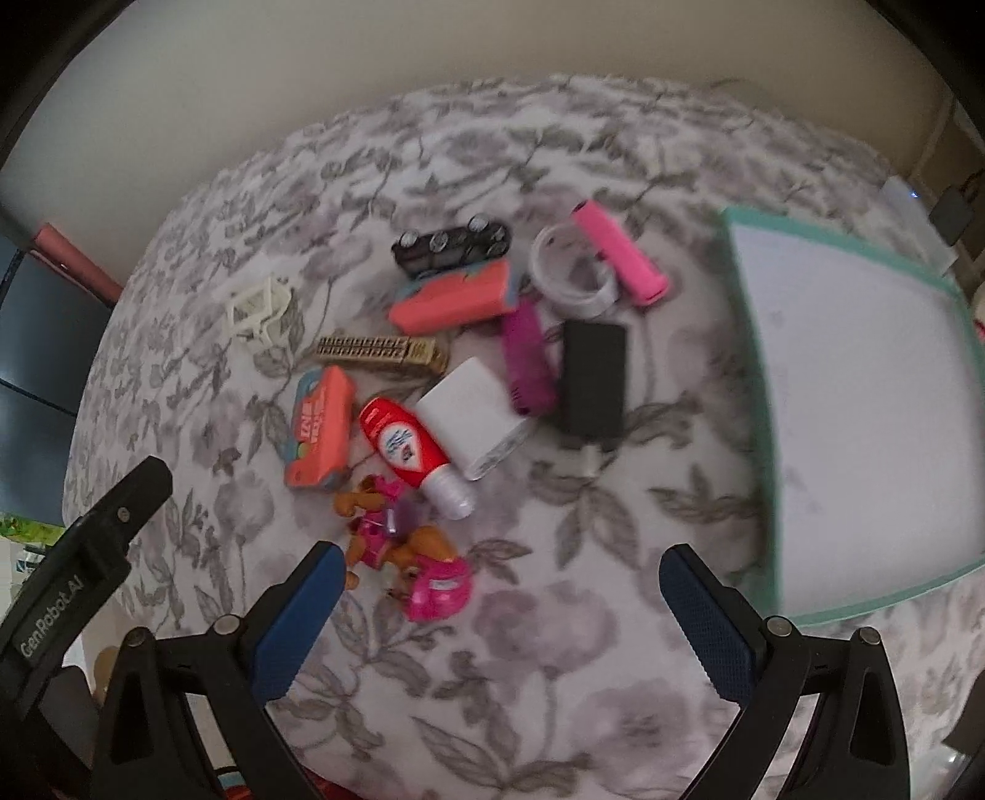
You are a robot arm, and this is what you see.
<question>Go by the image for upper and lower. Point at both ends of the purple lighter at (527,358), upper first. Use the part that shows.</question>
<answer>(516,300) and (536,416)</answer>
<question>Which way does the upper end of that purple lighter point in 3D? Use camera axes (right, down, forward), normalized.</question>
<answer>(-0.05, -0.74, 0.67)</answer>
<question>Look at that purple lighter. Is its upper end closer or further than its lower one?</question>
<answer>further</answer>
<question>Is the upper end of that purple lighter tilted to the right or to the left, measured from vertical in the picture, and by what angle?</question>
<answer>to the left by 10 degrees</answer>
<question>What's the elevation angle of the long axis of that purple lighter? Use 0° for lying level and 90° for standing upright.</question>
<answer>20 degrees</answer>
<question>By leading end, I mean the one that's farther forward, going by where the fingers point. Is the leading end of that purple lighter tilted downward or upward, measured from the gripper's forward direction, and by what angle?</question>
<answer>upward by 38 degrees</answer>
